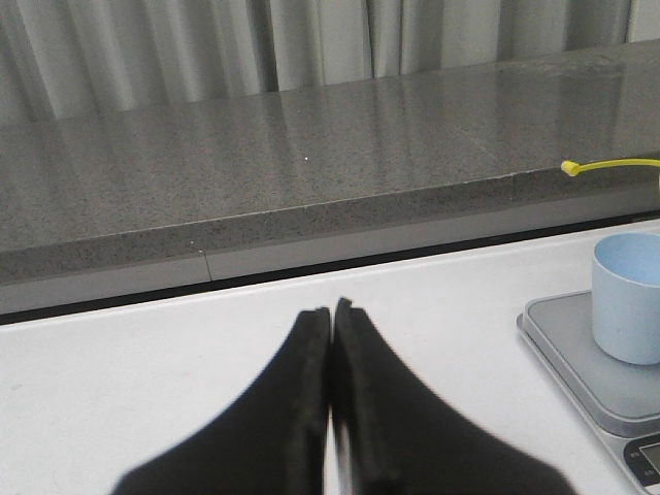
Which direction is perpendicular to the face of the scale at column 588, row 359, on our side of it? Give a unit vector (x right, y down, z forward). [-0.15, -0.85, -0.51]
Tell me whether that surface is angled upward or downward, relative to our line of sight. Upward
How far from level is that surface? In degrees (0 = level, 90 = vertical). 3 degrees
